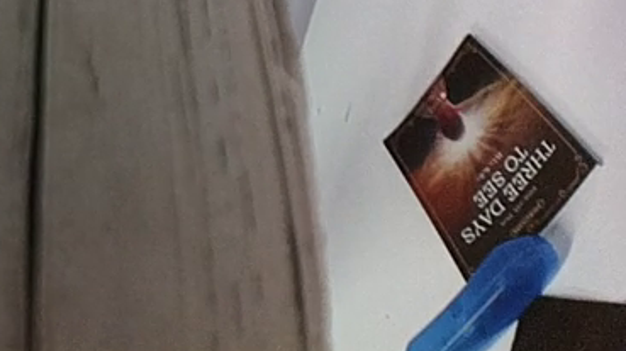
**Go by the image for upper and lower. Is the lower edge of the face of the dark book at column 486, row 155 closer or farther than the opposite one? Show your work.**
Normal (right, down, forward): x=-0.73, y=-0.28, z=-0.62
Result: closer

